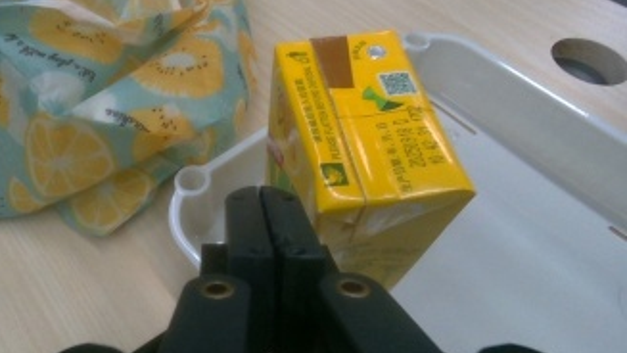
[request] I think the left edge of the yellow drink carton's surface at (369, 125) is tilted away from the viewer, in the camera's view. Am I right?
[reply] no
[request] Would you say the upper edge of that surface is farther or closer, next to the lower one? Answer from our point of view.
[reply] farther
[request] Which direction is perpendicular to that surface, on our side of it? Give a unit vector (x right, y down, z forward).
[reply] x=0.12, y=-0.54, z=-0.84
